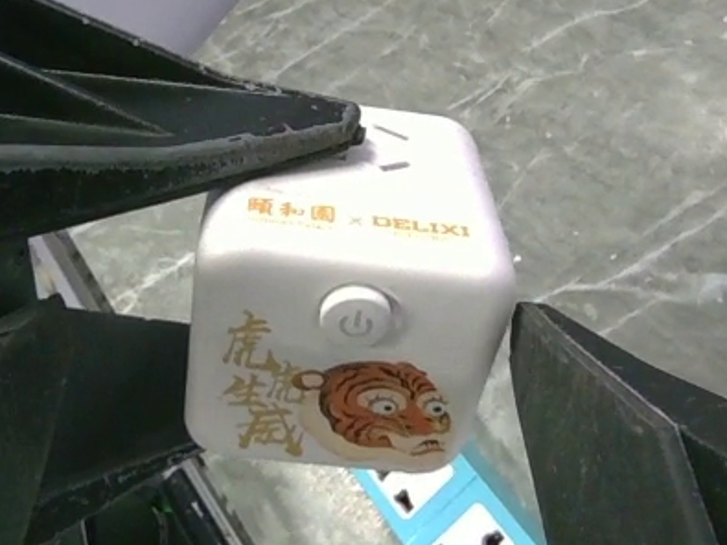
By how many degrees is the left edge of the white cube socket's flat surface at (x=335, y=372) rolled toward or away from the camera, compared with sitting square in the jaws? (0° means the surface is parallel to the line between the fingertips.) away from the camera by 1 deg
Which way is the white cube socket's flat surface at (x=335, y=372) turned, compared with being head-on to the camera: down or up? down
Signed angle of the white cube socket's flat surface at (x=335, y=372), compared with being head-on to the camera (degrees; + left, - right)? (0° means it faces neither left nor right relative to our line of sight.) 0
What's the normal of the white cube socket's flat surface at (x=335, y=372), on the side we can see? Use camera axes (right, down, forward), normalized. (0.03, 0.56, -0.83)
